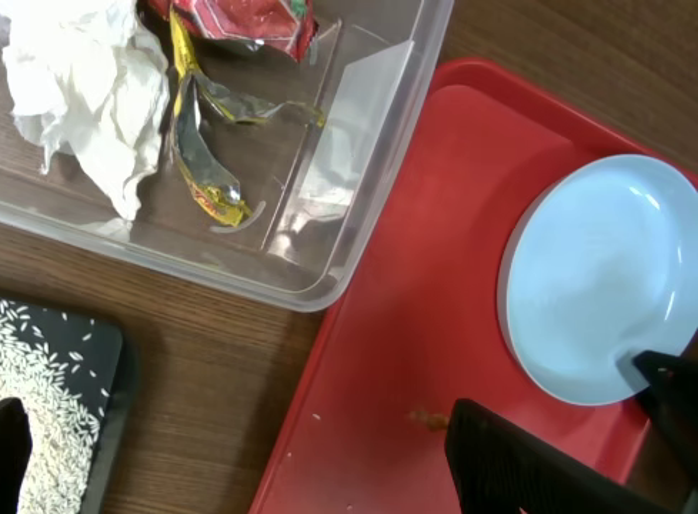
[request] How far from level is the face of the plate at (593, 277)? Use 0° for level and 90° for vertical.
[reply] 2°
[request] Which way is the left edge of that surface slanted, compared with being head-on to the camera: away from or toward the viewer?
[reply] toward
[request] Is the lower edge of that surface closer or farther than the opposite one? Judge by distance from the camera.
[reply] farther
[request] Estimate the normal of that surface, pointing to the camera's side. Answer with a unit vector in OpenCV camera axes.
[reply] [0.40, 0.12, -0.91]
